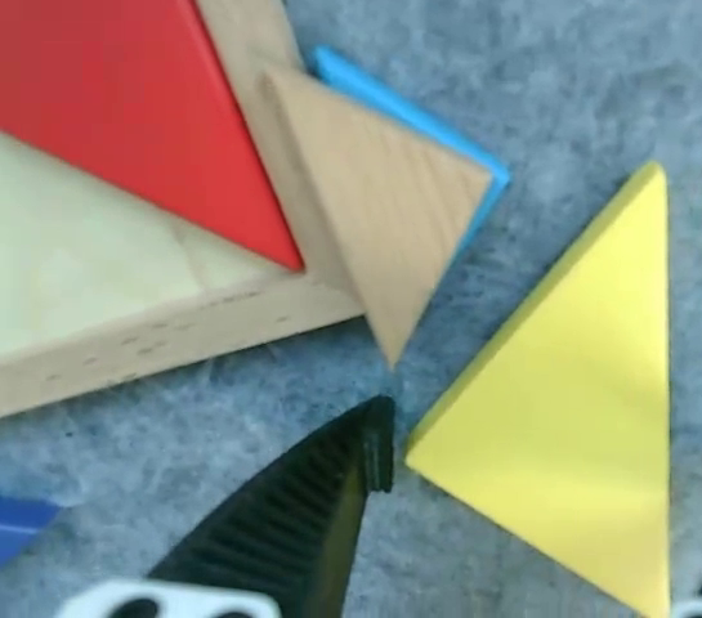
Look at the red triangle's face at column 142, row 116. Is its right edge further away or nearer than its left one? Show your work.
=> Normal (right, down, forward): x=-0.14, y=0.37, z=-0.92
Result: Nearer.
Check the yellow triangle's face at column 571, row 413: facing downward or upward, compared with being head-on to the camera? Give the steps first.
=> Normal (right, down, forward): x=-0.15, y=0.37, z=-0.92
Result: Downward.
